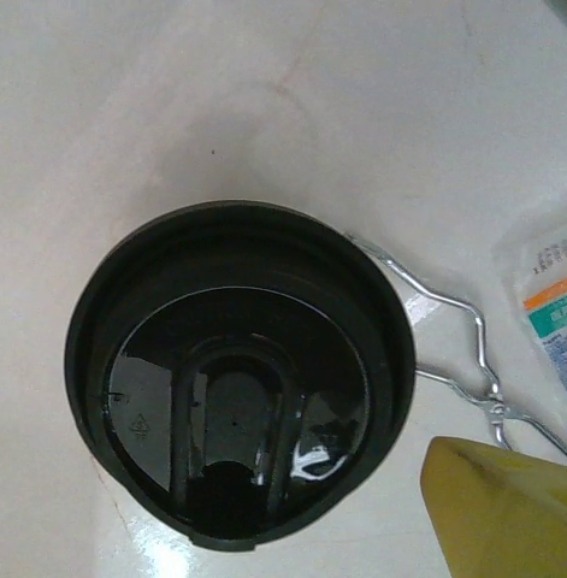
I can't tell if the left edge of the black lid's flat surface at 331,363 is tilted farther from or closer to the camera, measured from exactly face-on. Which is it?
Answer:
Closer.
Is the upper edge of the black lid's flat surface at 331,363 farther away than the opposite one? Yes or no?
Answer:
No.
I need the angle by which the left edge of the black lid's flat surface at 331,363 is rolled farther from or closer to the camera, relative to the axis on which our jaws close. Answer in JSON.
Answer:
{"direction": "farther", "degrees": 1}
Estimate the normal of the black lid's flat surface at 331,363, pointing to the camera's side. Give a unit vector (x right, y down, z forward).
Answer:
[0.17, 0.30, -0.94]
